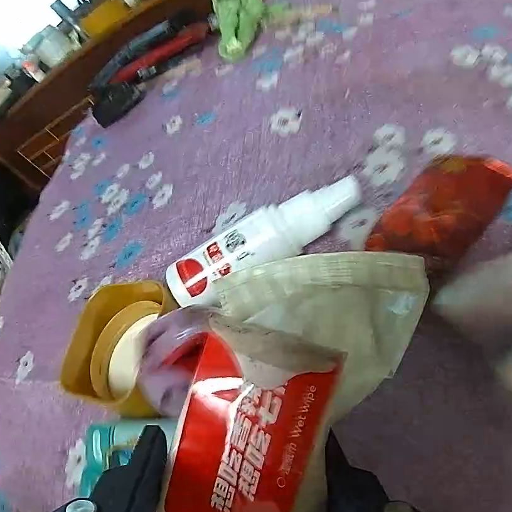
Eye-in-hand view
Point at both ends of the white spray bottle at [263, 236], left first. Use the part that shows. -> [165, 287] and [362, 189]
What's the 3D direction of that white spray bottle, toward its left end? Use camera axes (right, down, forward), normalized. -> (-0.89, 0.45, -0.04)
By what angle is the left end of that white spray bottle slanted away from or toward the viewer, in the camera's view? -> toward by 5°
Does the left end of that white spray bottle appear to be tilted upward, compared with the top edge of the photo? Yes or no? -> no
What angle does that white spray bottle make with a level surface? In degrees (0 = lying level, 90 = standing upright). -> 9°
